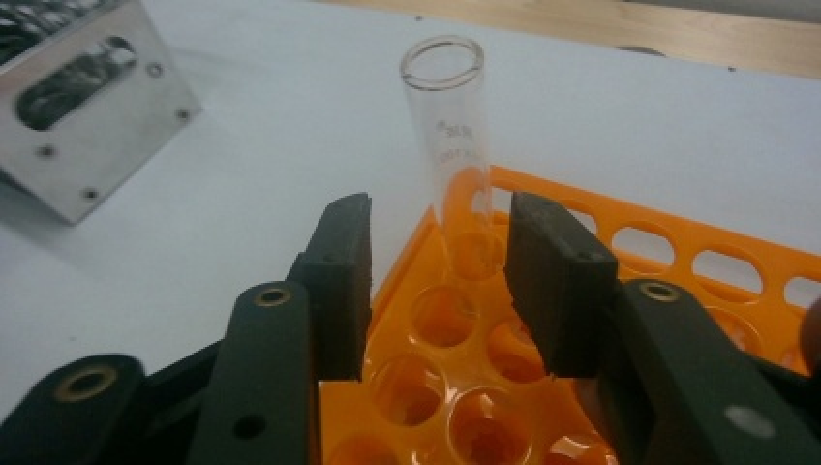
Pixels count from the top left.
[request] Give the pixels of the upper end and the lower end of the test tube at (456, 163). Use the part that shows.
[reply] (435, 37) and (476, 280)
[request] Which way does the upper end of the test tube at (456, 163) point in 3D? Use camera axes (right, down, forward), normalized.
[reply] [-0.20, -0.54, -0.82]
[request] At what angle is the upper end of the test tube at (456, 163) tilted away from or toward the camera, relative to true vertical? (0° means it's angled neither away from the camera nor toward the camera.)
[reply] 3° toward.
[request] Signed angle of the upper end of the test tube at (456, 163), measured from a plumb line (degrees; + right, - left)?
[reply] -6
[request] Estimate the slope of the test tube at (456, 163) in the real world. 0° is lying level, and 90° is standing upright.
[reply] 84°.
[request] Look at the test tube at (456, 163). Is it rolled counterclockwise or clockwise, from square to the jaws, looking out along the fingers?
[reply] Counterclockwise.
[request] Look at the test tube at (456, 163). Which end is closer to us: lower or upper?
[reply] Upper.
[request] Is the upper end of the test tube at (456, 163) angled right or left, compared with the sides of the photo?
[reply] Left.
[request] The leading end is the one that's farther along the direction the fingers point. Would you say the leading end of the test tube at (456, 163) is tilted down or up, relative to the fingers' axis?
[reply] Down.
